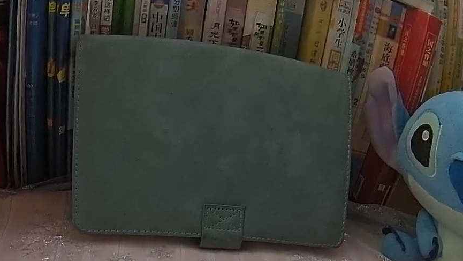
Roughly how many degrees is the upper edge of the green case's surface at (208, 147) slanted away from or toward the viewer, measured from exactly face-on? away by 5°
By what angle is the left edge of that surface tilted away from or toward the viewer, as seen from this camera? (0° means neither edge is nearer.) toward by 15°
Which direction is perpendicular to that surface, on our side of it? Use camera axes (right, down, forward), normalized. x=0.31, y=-0.12, z=-0.94
